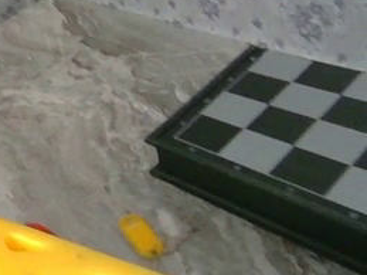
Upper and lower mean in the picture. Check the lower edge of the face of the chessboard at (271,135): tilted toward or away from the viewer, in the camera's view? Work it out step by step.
Normal (right, down, forward): [-0.06, -0.76, -0.65]
Result: Toward
